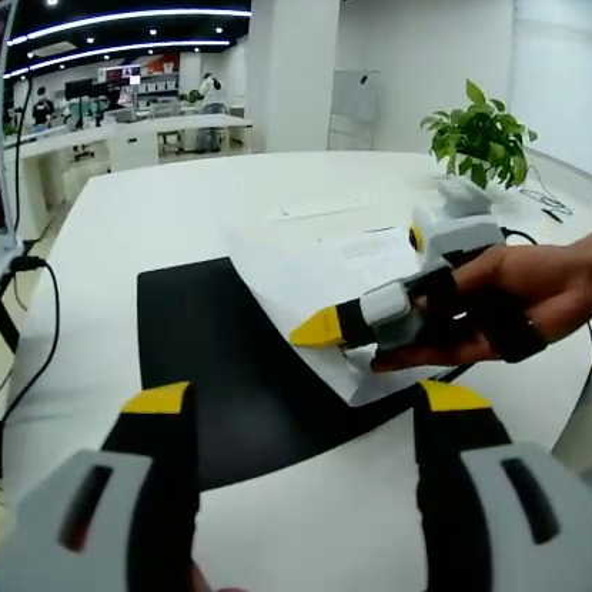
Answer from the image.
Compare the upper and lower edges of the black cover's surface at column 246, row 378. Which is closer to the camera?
the lower edge
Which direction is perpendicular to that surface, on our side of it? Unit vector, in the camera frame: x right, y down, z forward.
x=0.05, y=-0.78, z=-0.62
